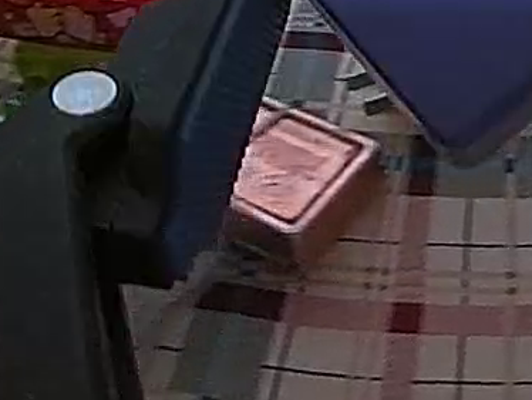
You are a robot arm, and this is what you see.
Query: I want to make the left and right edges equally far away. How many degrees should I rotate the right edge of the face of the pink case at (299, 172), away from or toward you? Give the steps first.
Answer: Normal (right, down, forward): x=-0.09, y=-0.68, z=-0.72
Result: Turn it 6 degrees away from me.
